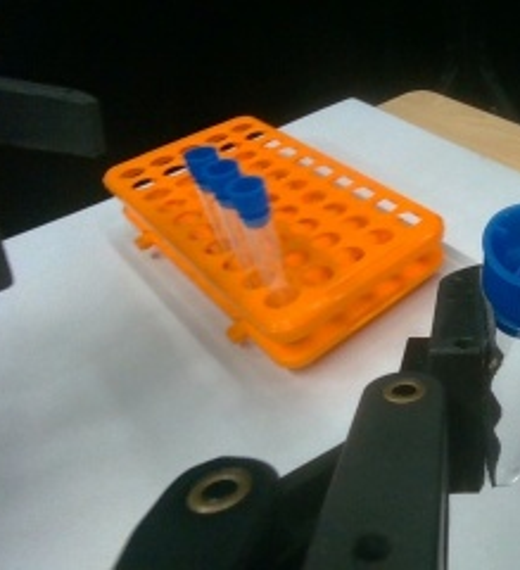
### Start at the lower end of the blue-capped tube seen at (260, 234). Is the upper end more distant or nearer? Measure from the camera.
nearer

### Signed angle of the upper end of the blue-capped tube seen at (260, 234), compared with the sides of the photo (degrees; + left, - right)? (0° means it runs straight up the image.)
14

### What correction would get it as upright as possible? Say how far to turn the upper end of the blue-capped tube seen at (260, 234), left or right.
turn it left by 5 degrees

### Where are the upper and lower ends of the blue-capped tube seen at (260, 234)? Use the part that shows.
(245, 176) and (274, 290)

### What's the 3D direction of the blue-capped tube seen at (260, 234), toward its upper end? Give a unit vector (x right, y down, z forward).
[-0.17, -0.63, -0.75]

